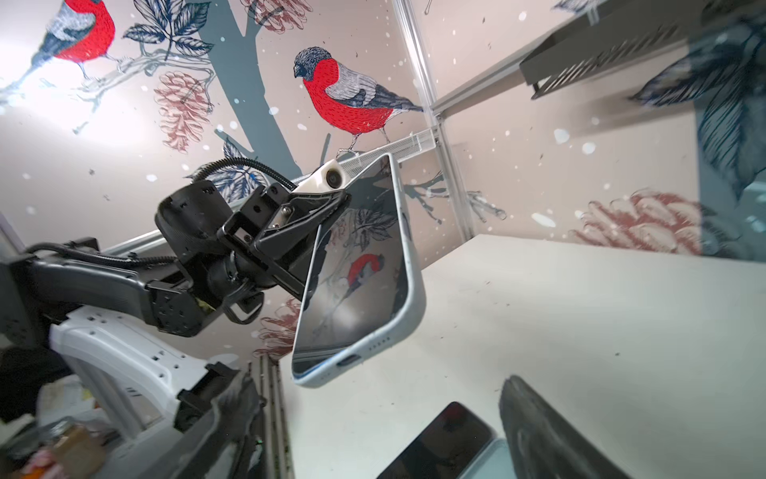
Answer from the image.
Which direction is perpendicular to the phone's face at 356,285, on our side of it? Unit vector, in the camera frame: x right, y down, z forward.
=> x=-0.64, y=-0.59, z=-0.49
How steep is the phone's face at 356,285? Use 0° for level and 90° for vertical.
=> 28 deg
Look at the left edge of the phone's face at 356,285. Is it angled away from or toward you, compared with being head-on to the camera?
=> Away from me
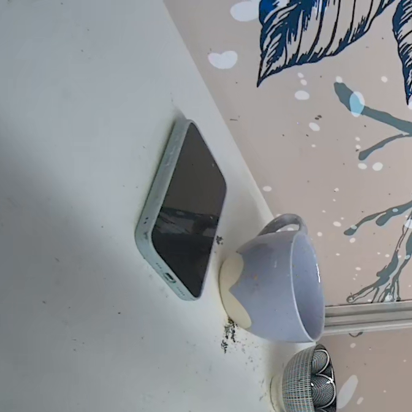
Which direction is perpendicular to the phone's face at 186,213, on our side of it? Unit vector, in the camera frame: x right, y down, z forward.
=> x=0.91, y=-0.11, z=-0.41
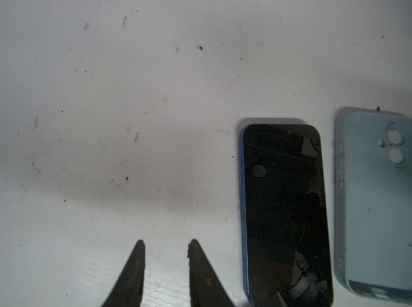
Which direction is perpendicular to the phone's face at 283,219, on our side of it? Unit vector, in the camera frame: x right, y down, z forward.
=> x=0.23, y=-0.11, z=-0.97
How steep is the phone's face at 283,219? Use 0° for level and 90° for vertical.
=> 1 deg
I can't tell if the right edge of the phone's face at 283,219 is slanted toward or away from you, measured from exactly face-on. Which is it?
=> Away from me
